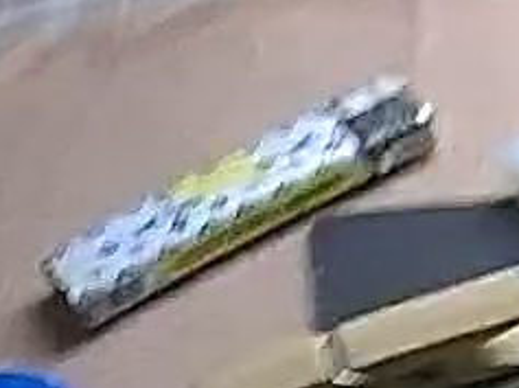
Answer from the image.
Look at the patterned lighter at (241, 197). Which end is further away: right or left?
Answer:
right
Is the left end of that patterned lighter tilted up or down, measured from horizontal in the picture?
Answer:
down
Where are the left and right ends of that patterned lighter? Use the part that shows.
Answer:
(57, 300) and (429, 104)
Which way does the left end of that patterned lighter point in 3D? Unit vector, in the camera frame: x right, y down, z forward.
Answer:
(-0.85, 0.49, -0.18)
